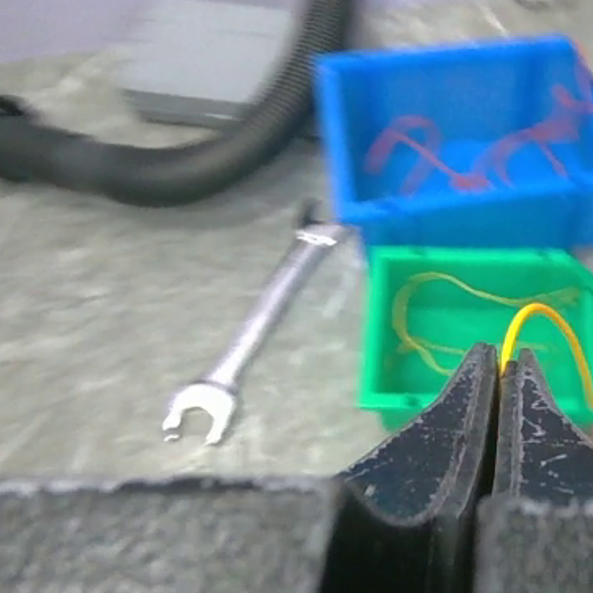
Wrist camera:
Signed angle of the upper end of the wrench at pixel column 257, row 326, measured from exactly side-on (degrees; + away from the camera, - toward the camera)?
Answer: 17
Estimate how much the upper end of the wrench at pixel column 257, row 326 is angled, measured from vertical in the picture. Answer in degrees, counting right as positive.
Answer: 33
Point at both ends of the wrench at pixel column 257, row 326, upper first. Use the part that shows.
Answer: column 330, row 215 and column 179, row 447
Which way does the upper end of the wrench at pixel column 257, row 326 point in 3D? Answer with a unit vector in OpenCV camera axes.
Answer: [0.49, -0.80, 0.35]
